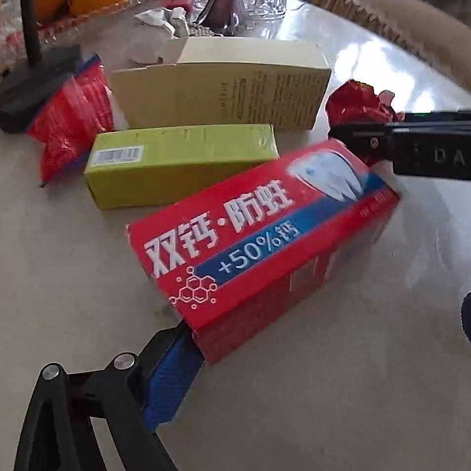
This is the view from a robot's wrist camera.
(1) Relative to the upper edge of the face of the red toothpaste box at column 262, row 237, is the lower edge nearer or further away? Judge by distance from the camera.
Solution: nearer
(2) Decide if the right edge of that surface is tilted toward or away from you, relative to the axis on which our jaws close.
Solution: away
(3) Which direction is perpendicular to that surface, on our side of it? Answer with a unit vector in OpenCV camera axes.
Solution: (0.04, -0.55, -0.83)
